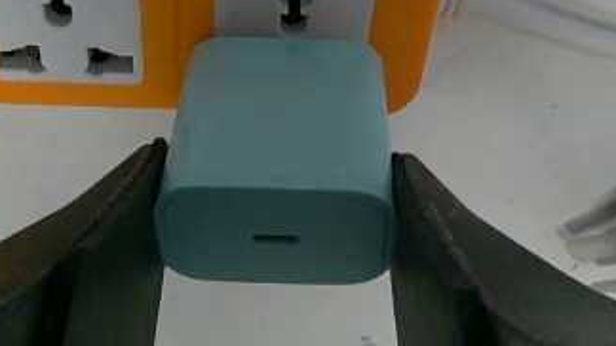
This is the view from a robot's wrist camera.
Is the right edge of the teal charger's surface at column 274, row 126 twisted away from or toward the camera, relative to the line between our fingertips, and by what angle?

Away by 2°

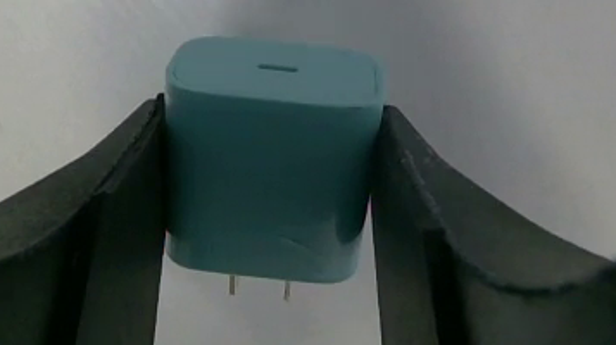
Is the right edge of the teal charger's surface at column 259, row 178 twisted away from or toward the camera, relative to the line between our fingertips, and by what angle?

0°

